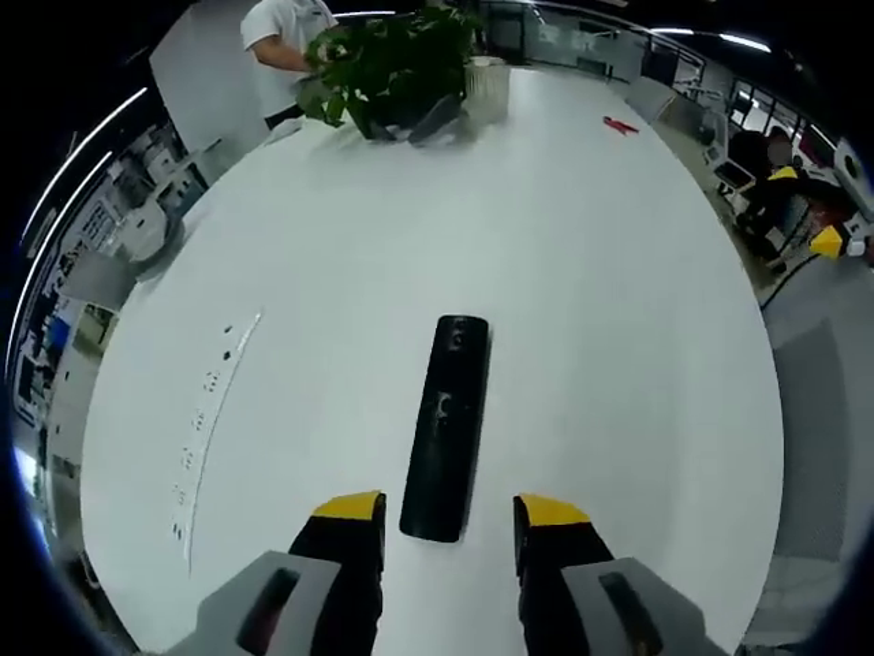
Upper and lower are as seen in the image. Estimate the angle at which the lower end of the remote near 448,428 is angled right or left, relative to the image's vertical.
left by 10°
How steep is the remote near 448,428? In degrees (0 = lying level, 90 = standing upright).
1°
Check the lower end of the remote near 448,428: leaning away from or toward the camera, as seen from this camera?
toward
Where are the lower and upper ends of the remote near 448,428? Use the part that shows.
428,540 and 467,315
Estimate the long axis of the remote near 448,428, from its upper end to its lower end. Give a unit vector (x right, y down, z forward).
[-0.19, 0.87, -0.46]
